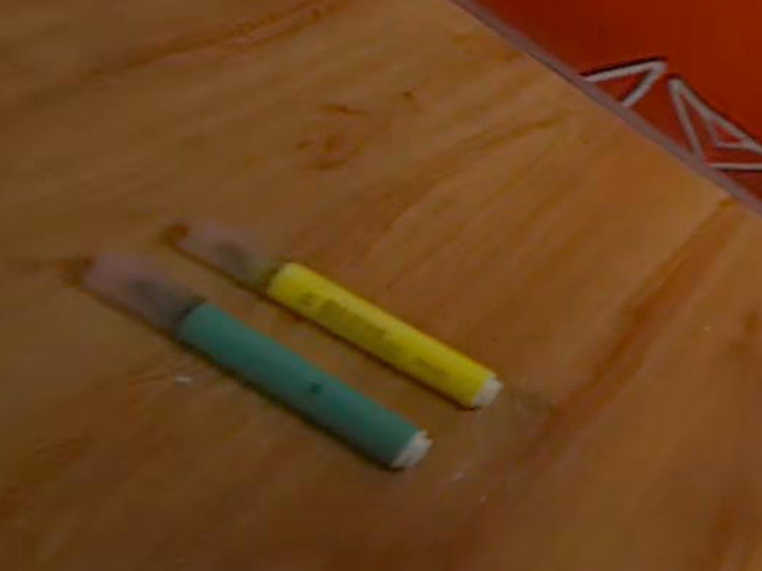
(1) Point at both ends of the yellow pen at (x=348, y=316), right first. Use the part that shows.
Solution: (x=494, y=396) and (x=184, y=226)
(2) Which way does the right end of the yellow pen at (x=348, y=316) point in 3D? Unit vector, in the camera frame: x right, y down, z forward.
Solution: x=0.81, y=0.54, z=-0.22
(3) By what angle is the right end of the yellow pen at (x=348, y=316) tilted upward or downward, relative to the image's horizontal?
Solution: Down by 29 degrees.
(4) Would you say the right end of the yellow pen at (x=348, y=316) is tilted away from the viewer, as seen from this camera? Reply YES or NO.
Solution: NO
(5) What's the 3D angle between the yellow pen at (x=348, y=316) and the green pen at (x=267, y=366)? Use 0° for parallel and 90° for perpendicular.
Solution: 4 degrees.
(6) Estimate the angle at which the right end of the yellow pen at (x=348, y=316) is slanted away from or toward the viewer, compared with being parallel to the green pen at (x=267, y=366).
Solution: Away by 2 degrees.
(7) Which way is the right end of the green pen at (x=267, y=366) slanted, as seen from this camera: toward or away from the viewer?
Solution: Toward.
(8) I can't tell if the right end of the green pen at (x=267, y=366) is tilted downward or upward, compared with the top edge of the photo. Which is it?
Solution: Down.
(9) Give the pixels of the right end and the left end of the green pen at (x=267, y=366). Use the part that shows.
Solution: (x=420, y=459) and (x=92, y=260)
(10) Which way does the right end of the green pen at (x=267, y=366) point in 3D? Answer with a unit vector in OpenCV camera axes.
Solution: x=0.78, y=0.58, z=-0.26
